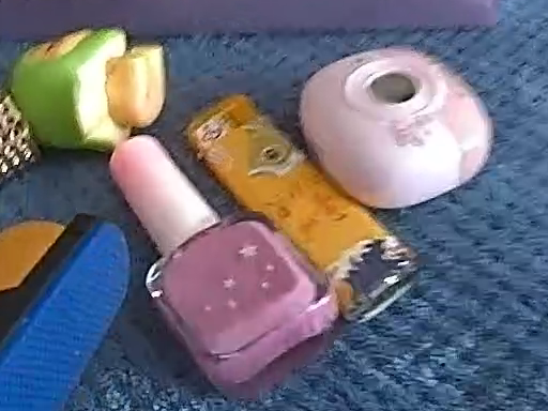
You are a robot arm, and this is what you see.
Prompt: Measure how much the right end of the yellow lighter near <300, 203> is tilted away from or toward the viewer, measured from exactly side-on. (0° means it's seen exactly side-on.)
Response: 33° toward the viewer

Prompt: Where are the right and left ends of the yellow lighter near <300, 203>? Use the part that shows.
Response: <402, 295> and <203, 107>

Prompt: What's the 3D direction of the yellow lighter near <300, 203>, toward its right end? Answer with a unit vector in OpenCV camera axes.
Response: (0.59, 0.59, -0.54)

